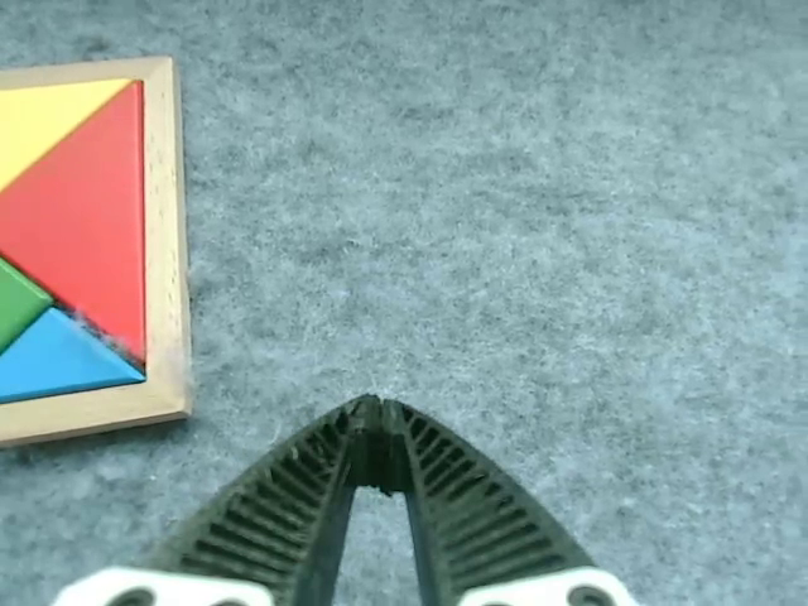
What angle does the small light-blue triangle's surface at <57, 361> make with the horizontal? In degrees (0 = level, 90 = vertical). 1°
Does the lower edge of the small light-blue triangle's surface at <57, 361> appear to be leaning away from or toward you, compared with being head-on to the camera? toward me
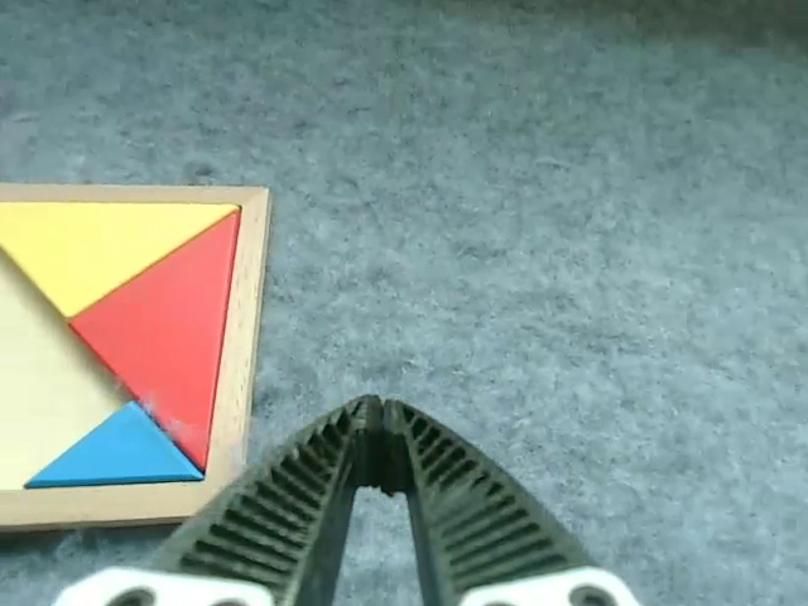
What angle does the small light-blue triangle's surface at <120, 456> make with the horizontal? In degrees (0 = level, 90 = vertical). 1°
